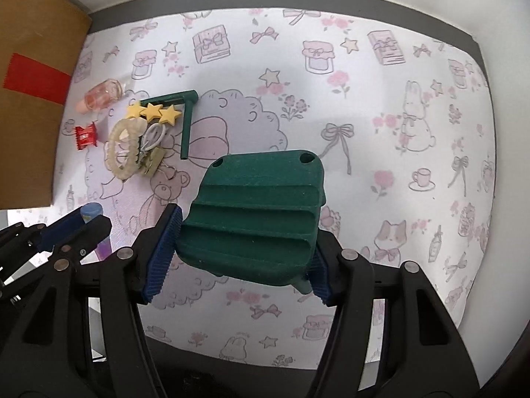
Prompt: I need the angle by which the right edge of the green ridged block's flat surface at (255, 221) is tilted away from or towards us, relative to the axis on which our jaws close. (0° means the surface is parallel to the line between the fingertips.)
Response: towards by 21 degrees

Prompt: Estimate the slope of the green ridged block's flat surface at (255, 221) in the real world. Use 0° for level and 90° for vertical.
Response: 40 degrees

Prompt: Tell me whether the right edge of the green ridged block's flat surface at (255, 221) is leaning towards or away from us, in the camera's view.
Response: towards

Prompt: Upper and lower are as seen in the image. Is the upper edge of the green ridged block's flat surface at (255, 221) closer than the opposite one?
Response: no

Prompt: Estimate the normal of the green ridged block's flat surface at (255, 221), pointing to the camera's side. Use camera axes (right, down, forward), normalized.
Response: [-0.26, -0.52, -0.81]

